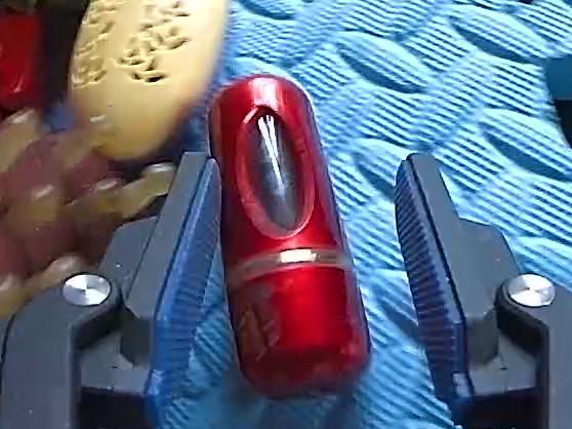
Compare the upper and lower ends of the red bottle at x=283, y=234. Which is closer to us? the lower end
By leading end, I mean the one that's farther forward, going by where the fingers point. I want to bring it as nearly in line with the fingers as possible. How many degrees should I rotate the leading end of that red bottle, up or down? turn it 33° down
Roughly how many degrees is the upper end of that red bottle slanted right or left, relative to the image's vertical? 9° left
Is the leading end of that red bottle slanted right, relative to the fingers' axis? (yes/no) no
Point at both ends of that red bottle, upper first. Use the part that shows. x=259, y=74 and x=310, y=392
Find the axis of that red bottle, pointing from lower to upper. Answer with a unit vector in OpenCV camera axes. x=-0.14, y=-0.91, z=0.38
